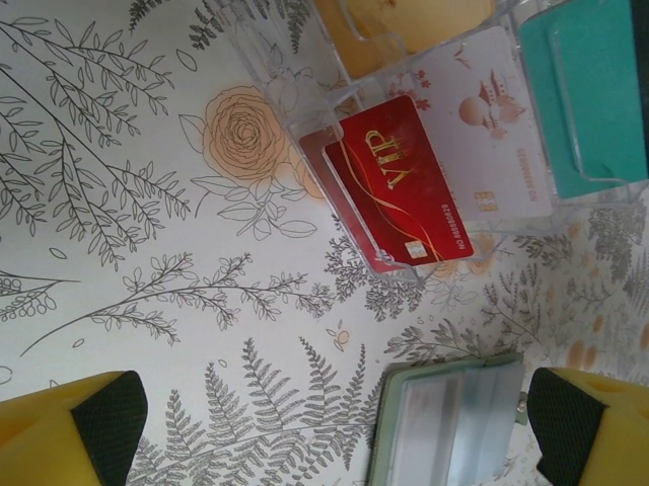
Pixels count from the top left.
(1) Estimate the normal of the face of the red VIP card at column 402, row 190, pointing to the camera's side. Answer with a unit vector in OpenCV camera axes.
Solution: (-0.30, 0.64, -0.70)
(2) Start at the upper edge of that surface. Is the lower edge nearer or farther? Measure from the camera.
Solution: farther
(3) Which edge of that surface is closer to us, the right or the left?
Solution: right
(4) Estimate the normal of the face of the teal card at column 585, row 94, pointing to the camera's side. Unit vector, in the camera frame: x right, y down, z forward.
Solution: (-0.27, 0.61, -0.75)
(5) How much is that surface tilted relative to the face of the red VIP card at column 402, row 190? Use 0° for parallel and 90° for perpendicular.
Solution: 4 degrees
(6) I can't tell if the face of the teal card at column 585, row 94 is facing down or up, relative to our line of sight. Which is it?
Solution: down
